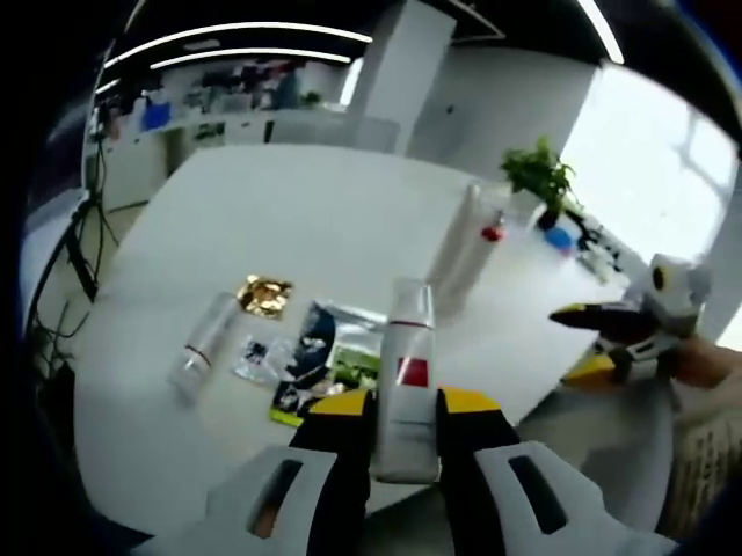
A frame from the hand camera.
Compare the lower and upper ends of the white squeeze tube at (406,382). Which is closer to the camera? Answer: Lower
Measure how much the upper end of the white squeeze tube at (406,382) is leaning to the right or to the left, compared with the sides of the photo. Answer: 2° right
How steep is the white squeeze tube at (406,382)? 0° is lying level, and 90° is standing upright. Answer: 7°
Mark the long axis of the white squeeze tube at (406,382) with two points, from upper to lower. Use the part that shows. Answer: (409,279) and (402,483)
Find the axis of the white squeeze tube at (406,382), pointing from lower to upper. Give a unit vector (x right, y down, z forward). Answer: x=0.12, y=-0.71, z=0.69
